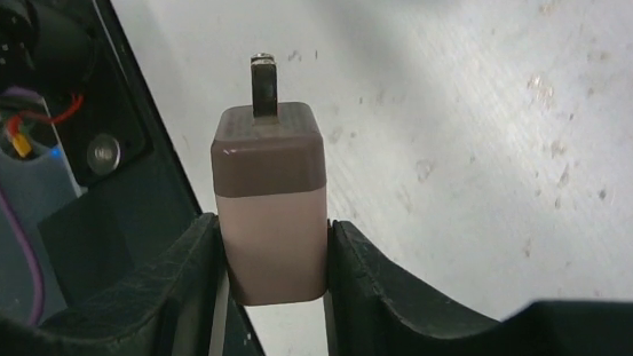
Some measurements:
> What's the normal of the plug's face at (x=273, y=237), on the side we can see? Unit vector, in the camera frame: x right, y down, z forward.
x=0.10, y=0.39, z=-0.92
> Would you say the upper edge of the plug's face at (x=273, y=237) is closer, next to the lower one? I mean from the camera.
Yes.
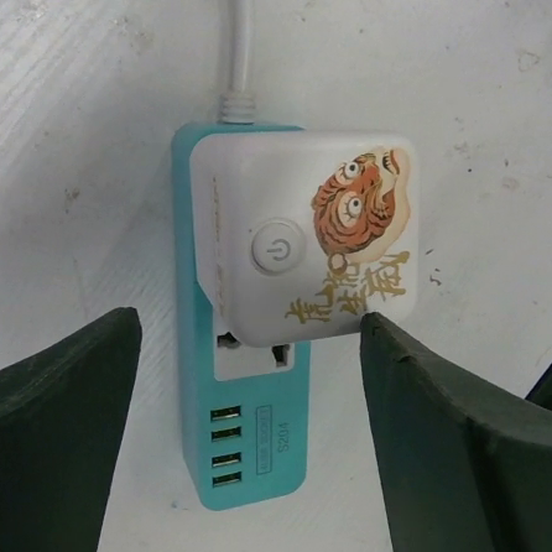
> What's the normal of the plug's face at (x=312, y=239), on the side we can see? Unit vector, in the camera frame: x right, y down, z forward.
x=0.28, y=0.24, z=-0.93
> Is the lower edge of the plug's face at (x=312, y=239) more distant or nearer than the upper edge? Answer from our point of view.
More distant.
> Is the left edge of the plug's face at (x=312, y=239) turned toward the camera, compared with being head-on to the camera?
Yes.
